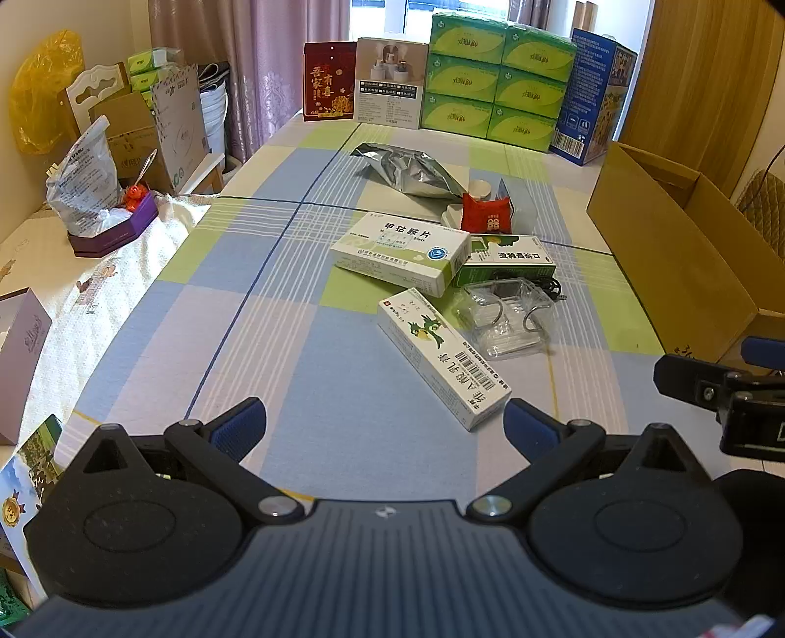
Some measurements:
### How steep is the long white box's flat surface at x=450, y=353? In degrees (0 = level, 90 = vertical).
1°

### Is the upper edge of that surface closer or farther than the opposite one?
farther

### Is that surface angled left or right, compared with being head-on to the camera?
right

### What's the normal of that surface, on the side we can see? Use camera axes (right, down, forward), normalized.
[0.08, -0.66, -0.75]

